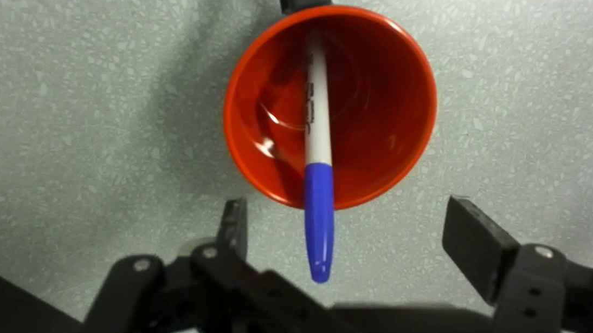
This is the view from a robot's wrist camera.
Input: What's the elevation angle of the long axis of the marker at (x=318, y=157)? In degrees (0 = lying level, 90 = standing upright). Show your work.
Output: Ends: lower (x=320, y=282); upper (x=316, y=31)
Axis, upper to lower (right, down, forward): x=0.00, y=0.95, z=-0.31
Up: x=0.09, y=0.43, z=-0.90
Result: 43°
